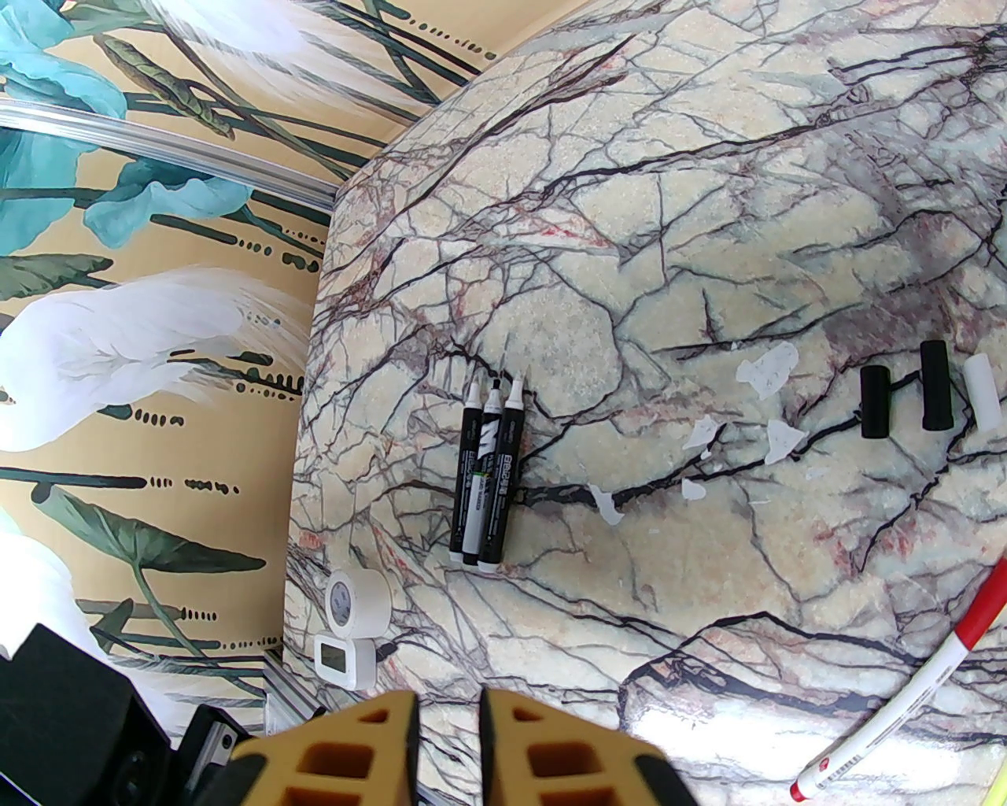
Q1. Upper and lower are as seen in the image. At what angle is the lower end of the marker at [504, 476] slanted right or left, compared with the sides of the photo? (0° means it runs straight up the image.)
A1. 9° left.

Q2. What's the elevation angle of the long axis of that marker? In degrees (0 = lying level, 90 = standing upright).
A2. 1°.

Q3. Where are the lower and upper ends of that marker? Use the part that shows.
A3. [489, 573] and [518, 378]

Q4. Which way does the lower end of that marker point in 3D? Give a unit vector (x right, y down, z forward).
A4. (-0.14, 0.99, -0.09)

